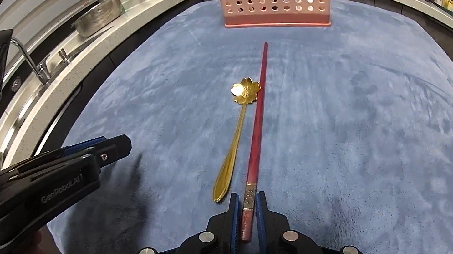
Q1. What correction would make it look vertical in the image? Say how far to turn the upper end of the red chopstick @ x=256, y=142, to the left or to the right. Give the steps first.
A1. Ends: upper x=266, y=42; lower x=244, y=242
Result: Turn it to the left by 6 deg.

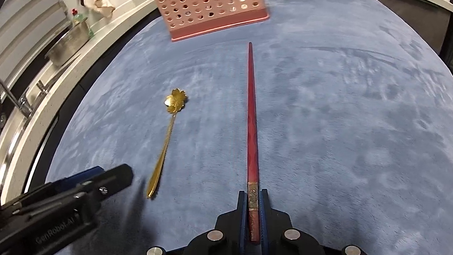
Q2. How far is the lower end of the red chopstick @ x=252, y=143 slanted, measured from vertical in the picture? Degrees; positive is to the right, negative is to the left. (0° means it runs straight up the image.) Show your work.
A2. Ends: lower x=254, y=243; upper x=250, y=42
Result: 1

